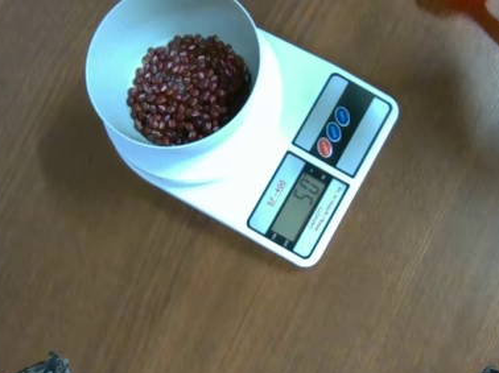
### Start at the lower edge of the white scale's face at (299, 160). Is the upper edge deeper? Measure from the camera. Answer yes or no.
Yes.

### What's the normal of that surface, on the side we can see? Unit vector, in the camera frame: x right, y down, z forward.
x=-0.04, y=-0.20, z=-0.98

